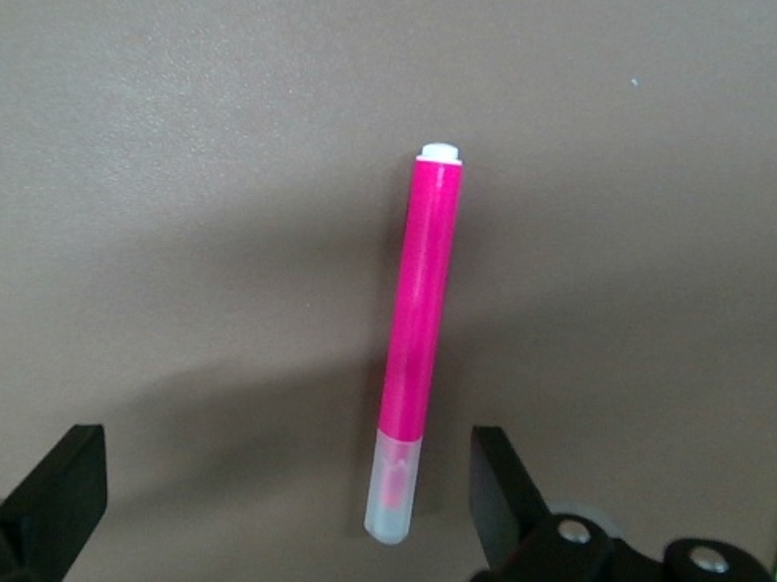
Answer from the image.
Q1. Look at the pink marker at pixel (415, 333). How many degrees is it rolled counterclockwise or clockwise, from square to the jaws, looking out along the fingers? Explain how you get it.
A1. Ends: lower (384, 543); upper (442, 143)
Axis, upper to lower (right, down, forward): [-0.14, 0.96, 0.25]
Fingers: [-0.09, -0.22, 0.97]
Result: 8° CW

